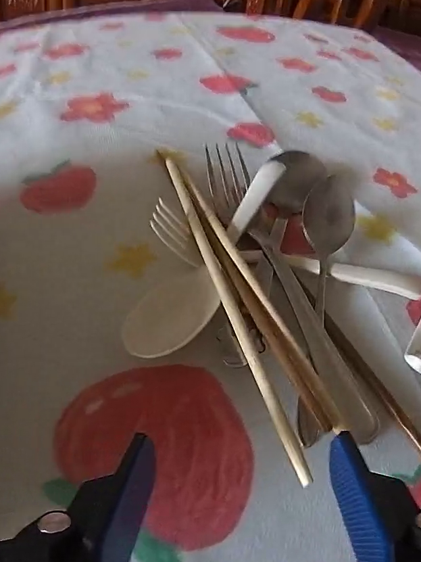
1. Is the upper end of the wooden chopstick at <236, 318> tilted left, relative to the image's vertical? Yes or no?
Yes.
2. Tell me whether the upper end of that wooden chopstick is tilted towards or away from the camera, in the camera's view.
Away.
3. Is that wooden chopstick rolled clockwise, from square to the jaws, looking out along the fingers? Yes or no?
No.
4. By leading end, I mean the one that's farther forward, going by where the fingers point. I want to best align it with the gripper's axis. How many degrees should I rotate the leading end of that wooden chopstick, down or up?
Turn it down by 44°.
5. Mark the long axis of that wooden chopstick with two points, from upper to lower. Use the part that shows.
<164, 152> and <307, 485>
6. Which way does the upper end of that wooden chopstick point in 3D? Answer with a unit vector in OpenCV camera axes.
x=-0.30, y=-0.73, z=0.61
